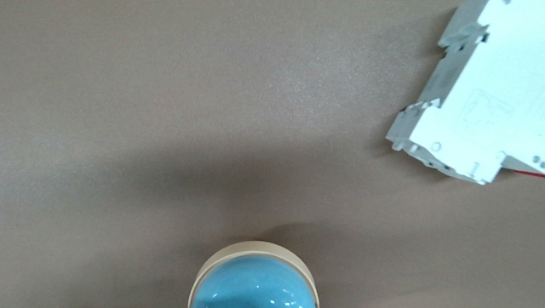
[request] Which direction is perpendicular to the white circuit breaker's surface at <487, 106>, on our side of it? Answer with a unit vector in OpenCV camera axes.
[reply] (0.00, 0.04, -1.00)
